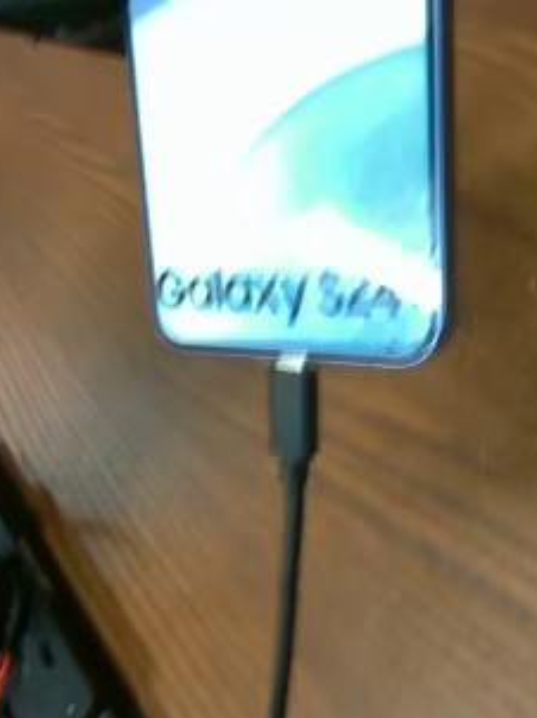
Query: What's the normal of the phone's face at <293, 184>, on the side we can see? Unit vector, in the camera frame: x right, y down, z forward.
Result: x=-0.61, y=0.15, z=-0.78
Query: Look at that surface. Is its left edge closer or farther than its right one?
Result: farther
